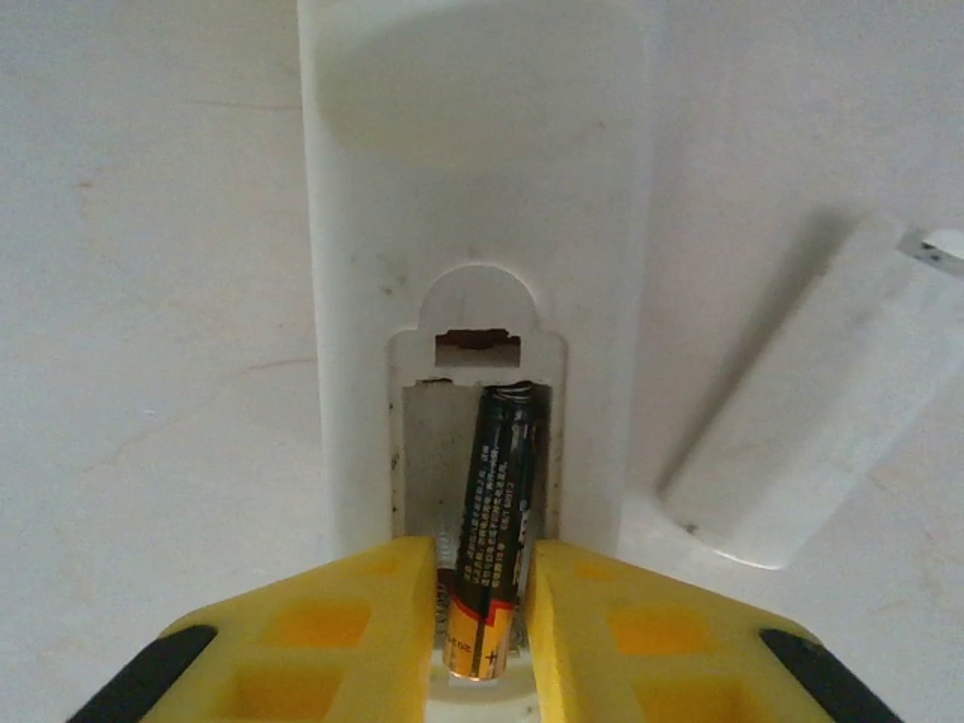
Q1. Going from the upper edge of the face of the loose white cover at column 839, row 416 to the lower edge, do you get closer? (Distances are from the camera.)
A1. No

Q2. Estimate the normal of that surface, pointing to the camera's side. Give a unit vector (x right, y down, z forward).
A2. (-0.23, 0.34, -0.91)

